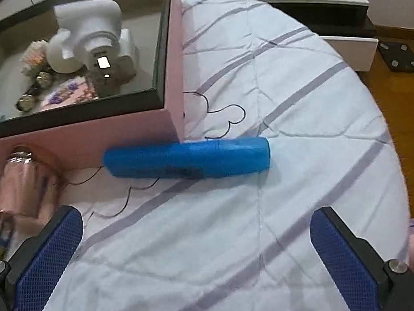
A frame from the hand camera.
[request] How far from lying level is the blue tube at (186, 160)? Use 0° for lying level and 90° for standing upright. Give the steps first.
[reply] Ends: left (103, 166); right (270, 153)
Axis, right to left (right, down, forward): (-0.99, 0.08, 0.14)
Up: (-0.14, -0.54, -0.83)
Result: 1°
